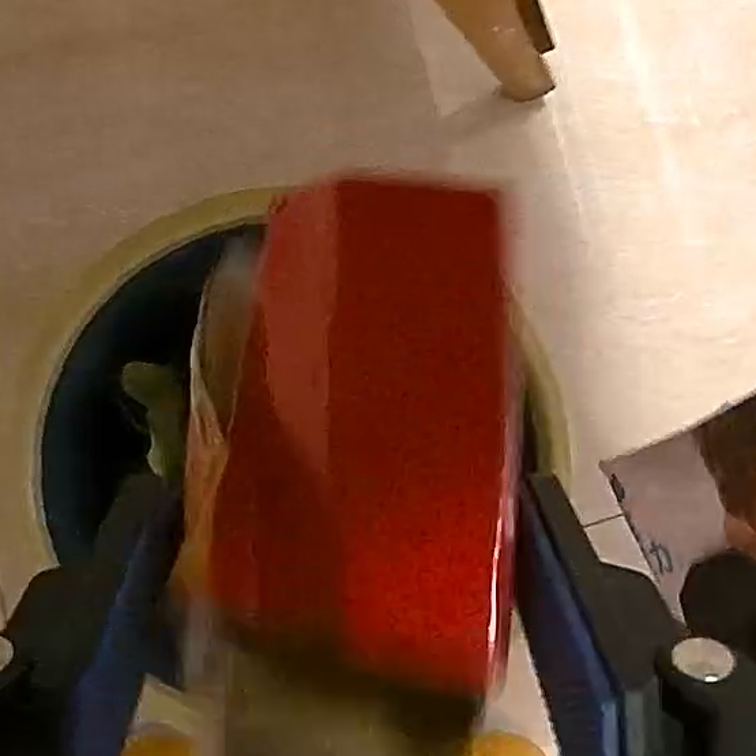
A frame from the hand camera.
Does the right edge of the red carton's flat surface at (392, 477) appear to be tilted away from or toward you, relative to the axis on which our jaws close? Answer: Toward
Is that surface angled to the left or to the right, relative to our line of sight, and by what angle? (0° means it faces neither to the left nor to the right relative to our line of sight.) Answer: 3° left
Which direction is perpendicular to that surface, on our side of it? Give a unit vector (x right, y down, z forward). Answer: x=-0.07, y=-0.15, z=-0.99
